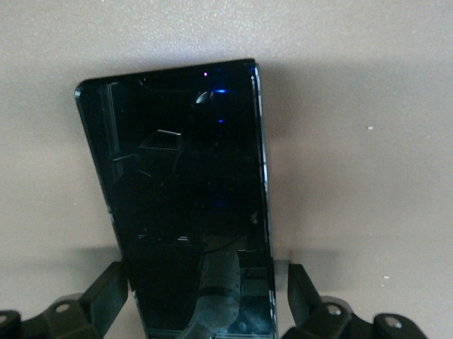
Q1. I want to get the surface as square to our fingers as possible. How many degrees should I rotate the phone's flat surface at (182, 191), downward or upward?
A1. Turn it up by 14 deg.

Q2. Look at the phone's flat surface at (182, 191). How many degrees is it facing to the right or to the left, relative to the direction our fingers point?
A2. Left by 3 deg.

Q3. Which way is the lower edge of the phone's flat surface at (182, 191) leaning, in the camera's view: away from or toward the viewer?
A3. Away.

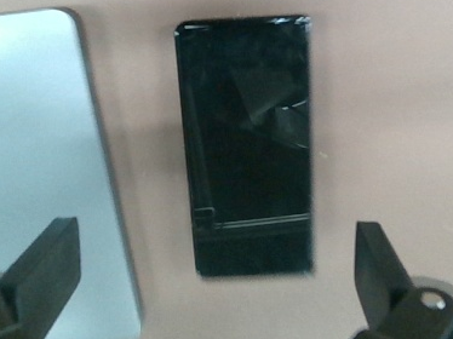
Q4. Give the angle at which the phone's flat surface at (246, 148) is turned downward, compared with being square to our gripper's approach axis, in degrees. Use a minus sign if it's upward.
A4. 7

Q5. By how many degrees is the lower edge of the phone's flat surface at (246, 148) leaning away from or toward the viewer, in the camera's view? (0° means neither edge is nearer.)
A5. Away by 24 deg.

